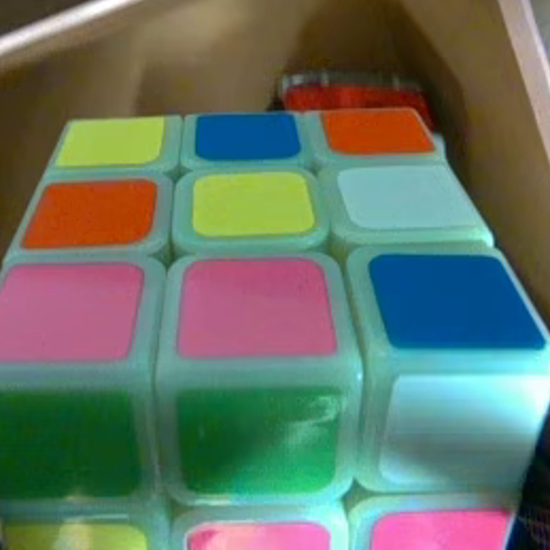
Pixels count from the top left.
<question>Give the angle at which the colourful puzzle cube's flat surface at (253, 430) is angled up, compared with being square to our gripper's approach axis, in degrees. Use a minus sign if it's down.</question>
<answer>-1</answer>
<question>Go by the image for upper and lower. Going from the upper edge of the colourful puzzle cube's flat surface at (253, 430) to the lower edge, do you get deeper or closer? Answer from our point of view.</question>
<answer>deeper</answer>
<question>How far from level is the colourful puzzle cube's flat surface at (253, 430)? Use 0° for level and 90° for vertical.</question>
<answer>22 degrees</answer>
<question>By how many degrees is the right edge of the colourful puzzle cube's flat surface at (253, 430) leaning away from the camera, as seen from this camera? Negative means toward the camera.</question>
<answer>1</answer>
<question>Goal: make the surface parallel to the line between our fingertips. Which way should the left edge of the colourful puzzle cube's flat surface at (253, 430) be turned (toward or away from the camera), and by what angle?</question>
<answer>turn it away from the camera by 2 degrees</answer>
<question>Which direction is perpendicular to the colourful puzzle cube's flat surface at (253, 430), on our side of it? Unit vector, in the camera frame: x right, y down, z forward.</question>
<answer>x=0.04, y=0.59, z=-0.81</answer>
